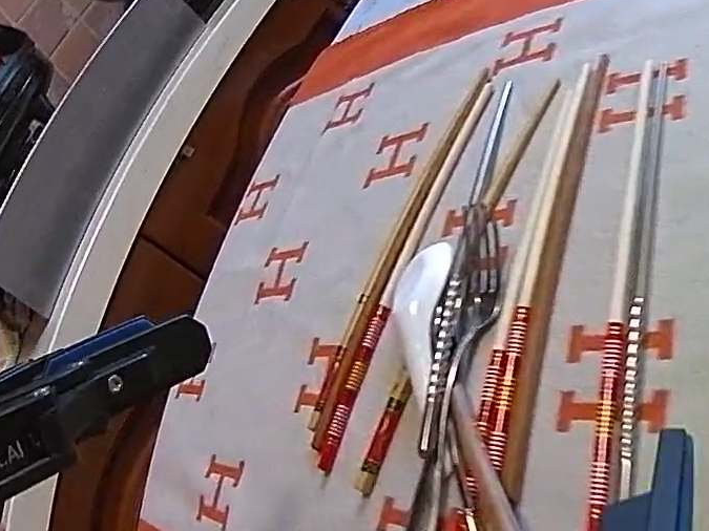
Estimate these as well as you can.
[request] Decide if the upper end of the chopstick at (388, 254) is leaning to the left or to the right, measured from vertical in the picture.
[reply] Right
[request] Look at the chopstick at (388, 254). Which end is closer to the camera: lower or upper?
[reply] Lower
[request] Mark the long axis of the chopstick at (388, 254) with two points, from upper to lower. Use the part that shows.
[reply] (487, 71) and (309, 446)
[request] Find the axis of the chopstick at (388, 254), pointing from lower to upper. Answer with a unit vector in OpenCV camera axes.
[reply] x=0.43, y=-0.86, z=0.28
